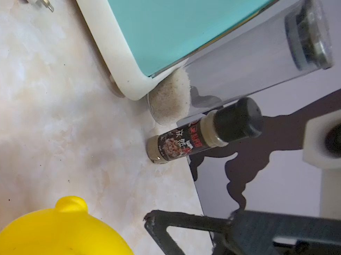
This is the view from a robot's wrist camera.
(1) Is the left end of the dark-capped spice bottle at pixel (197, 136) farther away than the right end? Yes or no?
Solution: Yes
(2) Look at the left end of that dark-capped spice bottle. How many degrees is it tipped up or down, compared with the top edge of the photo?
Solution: Down by 20 degrees
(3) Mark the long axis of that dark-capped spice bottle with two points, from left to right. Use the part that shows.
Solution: (147, 154) and (261, 112)
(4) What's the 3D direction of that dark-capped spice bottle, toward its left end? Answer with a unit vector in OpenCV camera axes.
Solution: [-0.85, 0.34, 0.40]
